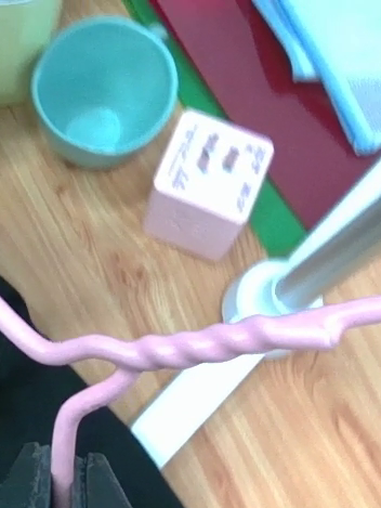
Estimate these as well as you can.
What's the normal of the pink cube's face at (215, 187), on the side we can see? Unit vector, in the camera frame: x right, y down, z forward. (0.21, -0.42, -0.88)
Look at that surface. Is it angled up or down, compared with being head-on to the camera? up
